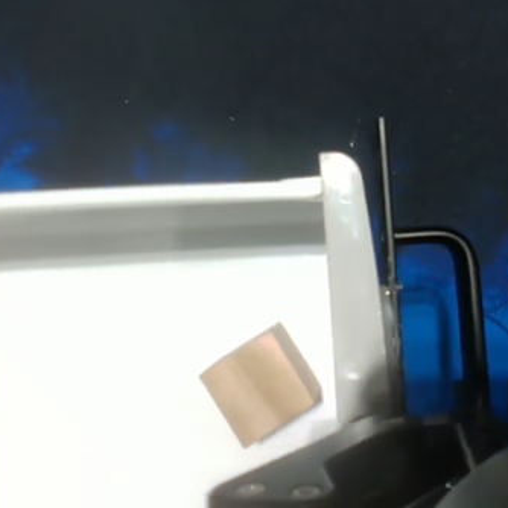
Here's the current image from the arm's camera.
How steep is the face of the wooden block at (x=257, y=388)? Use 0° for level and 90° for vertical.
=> 2°
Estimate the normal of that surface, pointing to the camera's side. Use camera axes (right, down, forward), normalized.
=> [-0.14, 0.00, -0.99]
